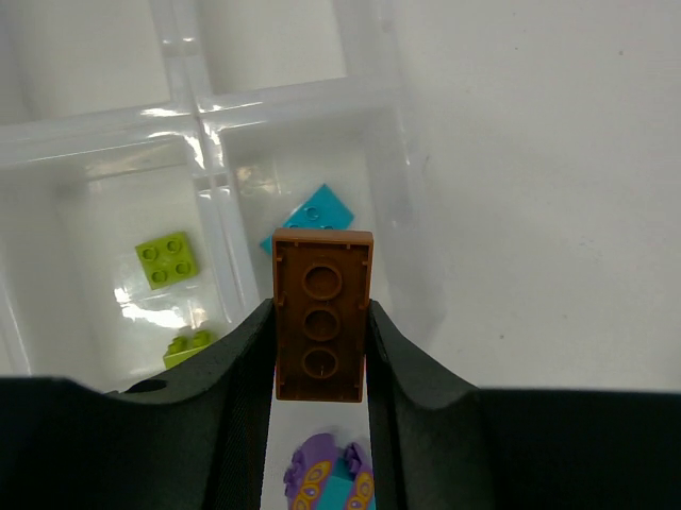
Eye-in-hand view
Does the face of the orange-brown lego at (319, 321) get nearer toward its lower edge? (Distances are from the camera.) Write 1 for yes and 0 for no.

0

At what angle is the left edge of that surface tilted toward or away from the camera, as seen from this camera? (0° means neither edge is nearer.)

6° away

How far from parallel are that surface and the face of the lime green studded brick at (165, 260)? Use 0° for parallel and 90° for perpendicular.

23°

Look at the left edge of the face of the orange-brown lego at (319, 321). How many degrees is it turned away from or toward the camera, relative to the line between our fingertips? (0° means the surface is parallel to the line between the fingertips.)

2° away

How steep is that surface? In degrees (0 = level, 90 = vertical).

20°

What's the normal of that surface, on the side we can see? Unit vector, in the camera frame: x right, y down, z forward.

(-0.05, 0.30, -0.95)

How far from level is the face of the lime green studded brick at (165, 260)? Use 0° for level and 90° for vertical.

5°

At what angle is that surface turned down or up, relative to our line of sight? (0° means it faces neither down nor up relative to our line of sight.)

4° down

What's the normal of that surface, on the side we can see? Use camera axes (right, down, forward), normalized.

(0.27, 0.05, -0.96)

